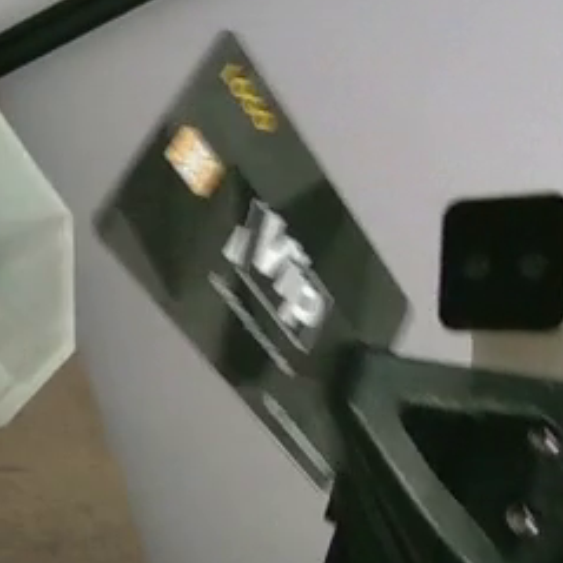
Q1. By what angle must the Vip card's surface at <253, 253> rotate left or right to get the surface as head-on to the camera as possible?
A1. Turn it 48 degrees left

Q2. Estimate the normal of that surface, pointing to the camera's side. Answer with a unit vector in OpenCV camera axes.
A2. x=0.76, y=0.00, z=-0.65

